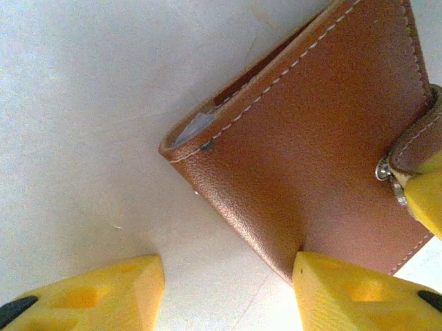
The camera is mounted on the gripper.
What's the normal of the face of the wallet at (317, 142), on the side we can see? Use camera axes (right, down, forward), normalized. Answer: x=0.31, y=0.33, z=-0.89
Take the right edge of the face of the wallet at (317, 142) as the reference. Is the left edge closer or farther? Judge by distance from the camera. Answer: closer
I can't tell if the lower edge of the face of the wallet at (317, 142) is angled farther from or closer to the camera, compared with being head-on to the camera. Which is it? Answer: farther from the camera
